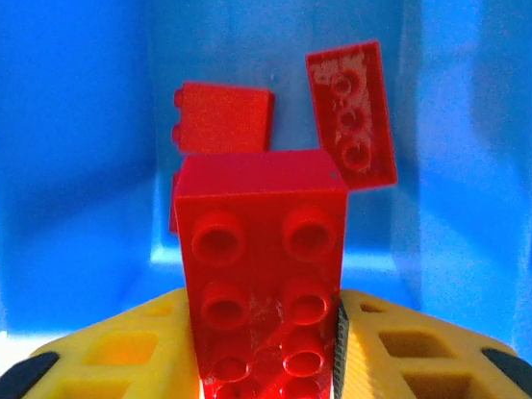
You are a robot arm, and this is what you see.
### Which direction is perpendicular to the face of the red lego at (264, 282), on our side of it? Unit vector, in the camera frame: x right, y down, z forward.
[0.06, 0.44, -0.89]

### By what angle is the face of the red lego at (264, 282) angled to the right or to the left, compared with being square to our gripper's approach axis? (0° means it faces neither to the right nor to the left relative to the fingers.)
Right by 3 degrees.

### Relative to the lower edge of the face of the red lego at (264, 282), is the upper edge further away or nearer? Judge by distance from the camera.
Nearer.

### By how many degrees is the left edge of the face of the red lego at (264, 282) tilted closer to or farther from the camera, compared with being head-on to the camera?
Closer by 4 degrees.

